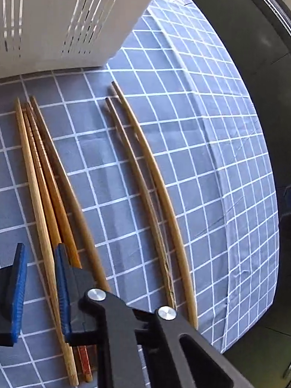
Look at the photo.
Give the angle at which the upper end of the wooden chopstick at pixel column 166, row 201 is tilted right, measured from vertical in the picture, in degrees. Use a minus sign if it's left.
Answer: -18
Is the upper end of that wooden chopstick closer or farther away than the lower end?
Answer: Closer.
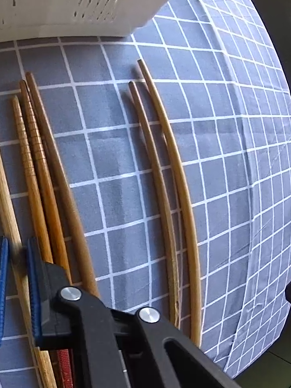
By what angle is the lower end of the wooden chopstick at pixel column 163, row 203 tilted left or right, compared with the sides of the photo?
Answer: Right by 10°.
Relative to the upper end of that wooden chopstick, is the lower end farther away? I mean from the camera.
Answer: Yes.
